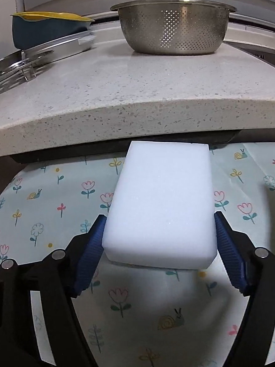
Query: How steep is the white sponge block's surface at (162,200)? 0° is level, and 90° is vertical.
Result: 3°.
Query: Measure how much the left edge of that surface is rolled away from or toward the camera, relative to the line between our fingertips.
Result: Away by 1°.
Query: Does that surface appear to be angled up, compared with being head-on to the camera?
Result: Yep.
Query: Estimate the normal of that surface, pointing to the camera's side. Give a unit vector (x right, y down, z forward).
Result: [-0.09, -0.63, -0.77]
